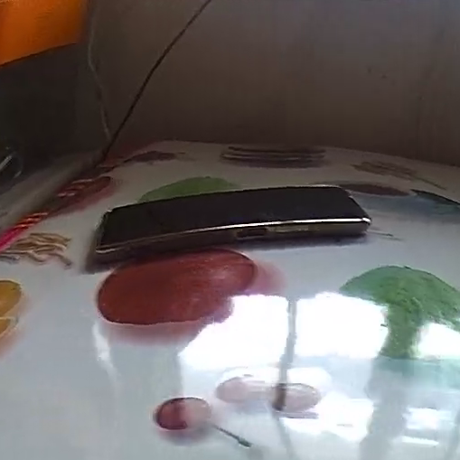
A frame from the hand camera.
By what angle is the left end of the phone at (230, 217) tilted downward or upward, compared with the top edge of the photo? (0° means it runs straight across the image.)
7 deg down.
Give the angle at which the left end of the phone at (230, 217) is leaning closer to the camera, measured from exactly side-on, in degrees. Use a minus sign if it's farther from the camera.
6
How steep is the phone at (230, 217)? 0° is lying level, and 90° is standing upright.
1 deg.
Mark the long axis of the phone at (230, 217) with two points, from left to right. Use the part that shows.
(91, 241) and (370, 209)
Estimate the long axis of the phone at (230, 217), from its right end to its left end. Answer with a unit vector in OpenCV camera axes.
[-0.99, 0.06, -0.10]
